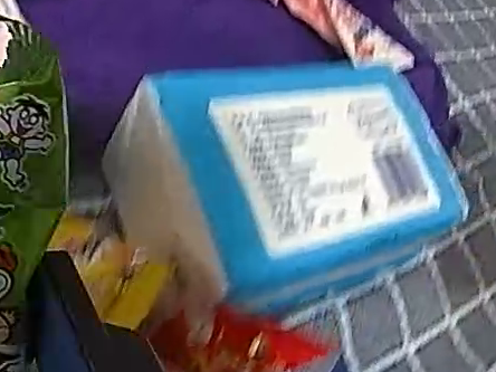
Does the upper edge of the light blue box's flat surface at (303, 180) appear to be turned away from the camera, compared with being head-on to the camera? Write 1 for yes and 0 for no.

1

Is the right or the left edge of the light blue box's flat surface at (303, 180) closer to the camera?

The left edge.

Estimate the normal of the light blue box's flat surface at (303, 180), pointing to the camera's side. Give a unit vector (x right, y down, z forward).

x=0.53, y=-0.46, z=-0.71

